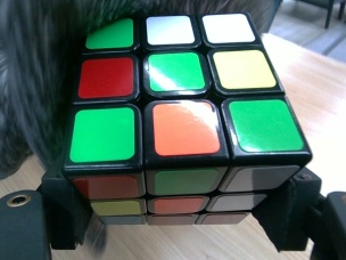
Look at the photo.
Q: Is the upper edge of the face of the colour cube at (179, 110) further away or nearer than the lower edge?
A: Further away.
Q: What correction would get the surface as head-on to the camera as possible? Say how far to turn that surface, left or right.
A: Turn it 4 degrees left.
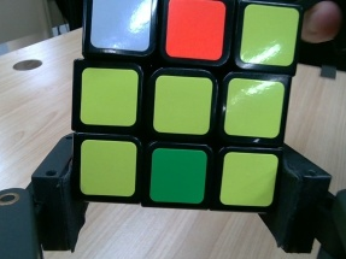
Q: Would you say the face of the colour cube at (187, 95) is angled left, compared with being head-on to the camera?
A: No.
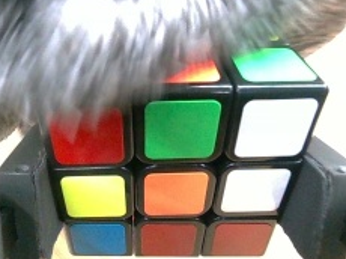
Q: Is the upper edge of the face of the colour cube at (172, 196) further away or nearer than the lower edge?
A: Nearer.
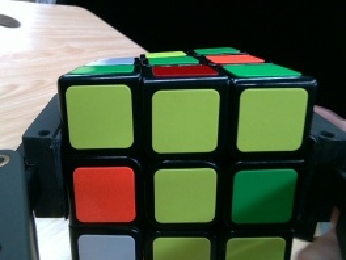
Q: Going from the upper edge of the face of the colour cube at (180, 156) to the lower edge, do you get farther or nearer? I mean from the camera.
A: Farther.
